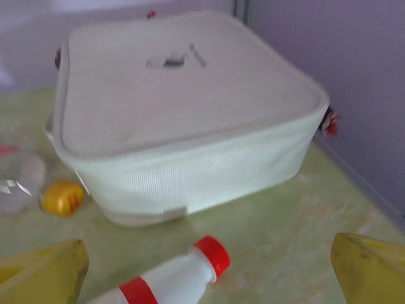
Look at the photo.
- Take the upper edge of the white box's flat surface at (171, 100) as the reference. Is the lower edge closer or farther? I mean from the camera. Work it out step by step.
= Normal (right, down, forward): x=-0.01, y=-0.69, z=-0.73
Result: closer
